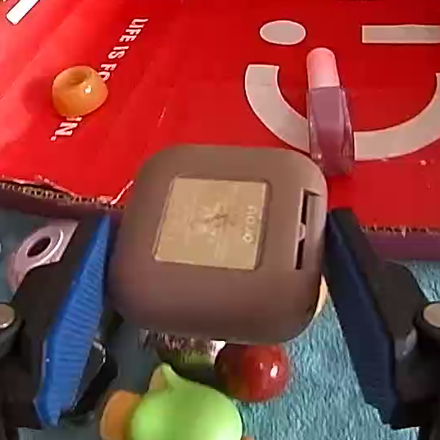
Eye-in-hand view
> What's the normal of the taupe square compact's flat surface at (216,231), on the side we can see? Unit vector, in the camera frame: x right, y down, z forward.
(-0.13, -0.41, -0.90)
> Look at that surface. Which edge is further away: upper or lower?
the upper edge
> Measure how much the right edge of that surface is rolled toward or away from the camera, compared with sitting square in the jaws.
toward the camera by 8°
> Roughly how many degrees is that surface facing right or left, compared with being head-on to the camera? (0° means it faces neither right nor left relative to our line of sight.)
left by 8°
